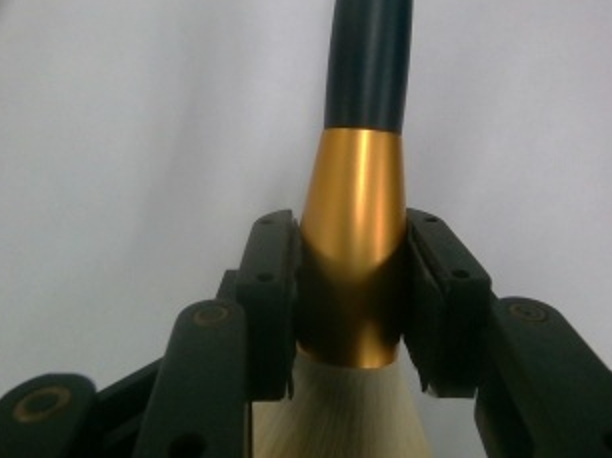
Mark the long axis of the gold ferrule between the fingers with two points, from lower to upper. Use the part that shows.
(344, 365) and (362, 129)
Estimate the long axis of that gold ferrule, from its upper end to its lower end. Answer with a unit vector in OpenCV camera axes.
(-0.07, 1.00, 0.07)
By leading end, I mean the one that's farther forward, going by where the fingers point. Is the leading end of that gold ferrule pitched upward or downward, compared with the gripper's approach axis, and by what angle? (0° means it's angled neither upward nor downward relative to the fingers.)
up by 75 degrees
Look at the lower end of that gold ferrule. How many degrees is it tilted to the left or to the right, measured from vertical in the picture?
left by 4 degrees
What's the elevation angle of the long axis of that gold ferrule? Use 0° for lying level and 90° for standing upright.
5 degrees
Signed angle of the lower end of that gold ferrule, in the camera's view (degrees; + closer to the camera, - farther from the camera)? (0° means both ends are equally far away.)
-6
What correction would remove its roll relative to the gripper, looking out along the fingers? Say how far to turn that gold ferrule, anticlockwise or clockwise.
turn it anticlockwise by 4 degrees
